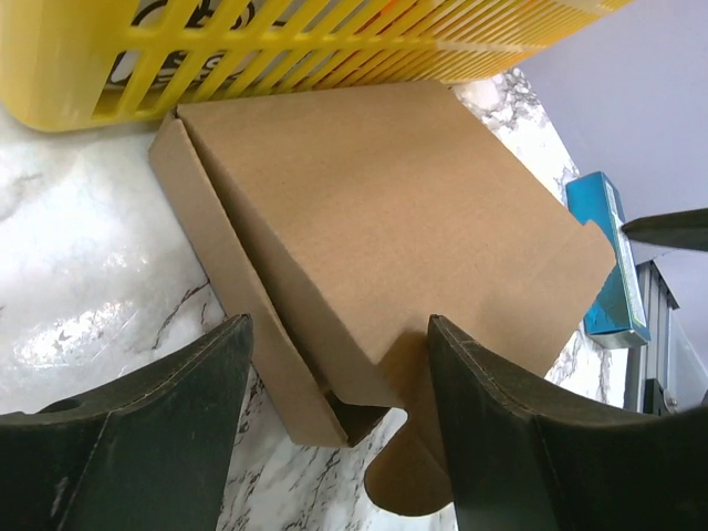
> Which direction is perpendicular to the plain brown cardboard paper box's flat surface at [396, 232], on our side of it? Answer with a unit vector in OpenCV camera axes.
[0.46, -0.51, -0.73]
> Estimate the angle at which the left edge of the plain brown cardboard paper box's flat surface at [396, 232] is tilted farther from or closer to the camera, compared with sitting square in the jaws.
Closer by 28°
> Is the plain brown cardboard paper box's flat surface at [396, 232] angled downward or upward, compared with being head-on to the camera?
Up
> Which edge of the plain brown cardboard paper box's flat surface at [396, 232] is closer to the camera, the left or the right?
Left
